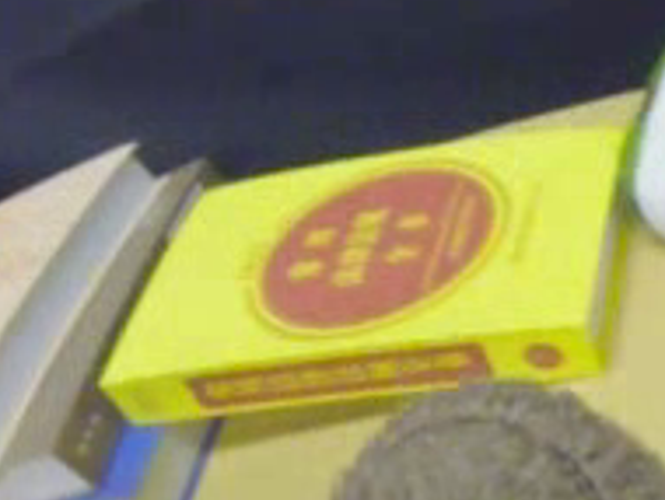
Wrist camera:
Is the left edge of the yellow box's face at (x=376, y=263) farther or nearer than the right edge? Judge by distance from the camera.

Farther

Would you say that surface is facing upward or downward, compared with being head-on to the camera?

Upward

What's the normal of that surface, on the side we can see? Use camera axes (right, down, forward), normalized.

[-0.36, -0.73, -0.57]

